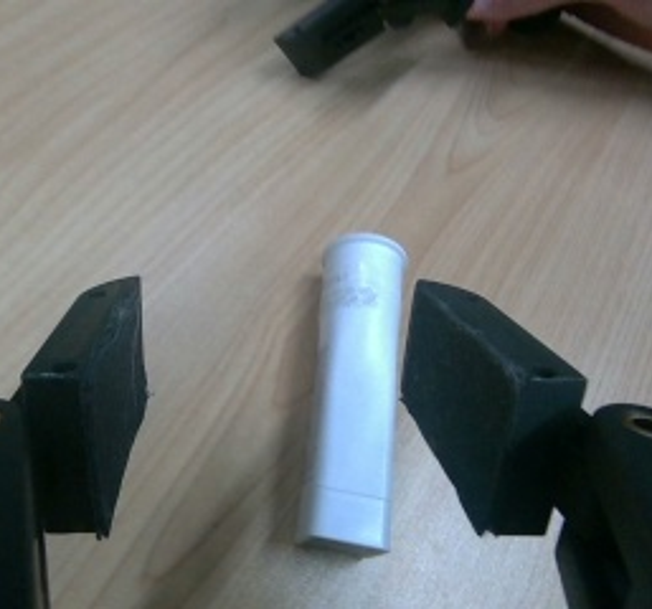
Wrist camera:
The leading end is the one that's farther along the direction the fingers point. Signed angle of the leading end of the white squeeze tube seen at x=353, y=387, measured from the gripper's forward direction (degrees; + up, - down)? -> 43
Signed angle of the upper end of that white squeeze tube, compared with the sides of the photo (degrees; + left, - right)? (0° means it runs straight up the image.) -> -3
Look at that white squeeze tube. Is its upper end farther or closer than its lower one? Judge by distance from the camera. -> farther
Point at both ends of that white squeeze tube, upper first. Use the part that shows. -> x=361, y=235 and x=343, y=551
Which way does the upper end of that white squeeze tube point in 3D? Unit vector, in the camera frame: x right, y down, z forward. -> (0.08, -0.86, 0.50)
